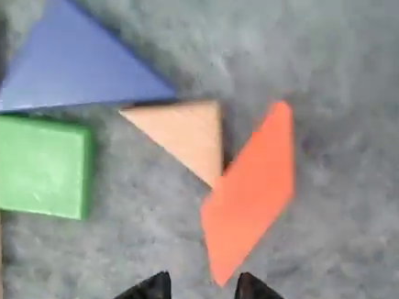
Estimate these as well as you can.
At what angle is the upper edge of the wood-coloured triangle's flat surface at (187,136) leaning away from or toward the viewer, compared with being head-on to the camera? 10 degrees toward
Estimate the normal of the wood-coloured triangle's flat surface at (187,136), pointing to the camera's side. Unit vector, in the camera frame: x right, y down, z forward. [0.01, 0.21, -0.98]
